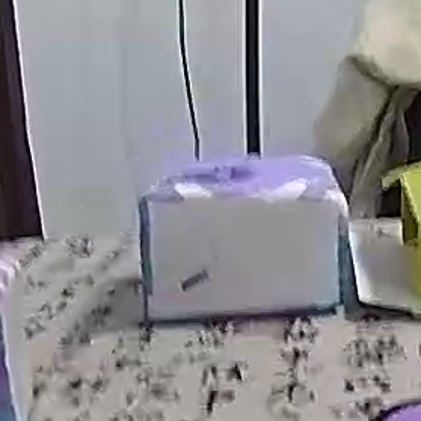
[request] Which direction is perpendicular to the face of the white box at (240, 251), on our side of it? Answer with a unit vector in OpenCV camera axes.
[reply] [-0.06, 0.17, -0.98]
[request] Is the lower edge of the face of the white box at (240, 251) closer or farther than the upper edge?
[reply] Farther.
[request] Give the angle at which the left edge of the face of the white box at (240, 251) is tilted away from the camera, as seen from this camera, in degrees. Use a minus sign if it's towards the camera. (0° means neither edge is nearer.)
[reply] 2
